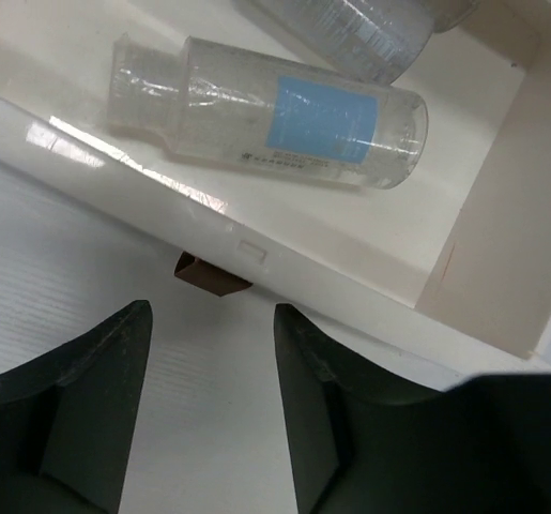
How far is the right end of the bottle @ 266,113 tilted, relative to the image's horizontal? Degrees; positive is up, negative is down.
-13
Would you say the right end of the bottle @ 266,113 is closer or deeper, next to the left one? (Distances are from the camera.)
Deeper
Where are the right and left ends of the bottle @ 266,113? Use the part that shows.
421,150 and 111,78
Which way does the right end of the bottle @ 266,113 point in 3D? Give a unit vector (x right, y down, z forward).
[0.96, 0.18, 0.23]
